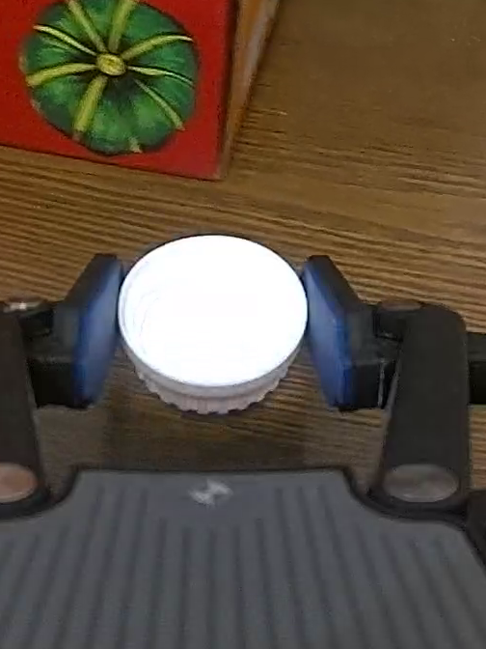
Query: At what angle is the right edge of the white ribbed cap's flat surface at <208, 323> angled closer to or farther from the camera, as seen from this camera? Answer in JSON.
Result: {"direction": "farther", "degrees": 3}
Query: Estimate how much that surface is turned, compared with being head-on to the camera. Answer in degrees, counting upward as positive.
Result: 22
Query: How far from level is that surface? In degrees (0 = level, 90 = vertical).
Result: 20°.
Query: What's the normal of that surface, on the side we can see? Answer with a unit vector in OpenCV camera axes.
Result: (0.09, -0.37, -0.92)
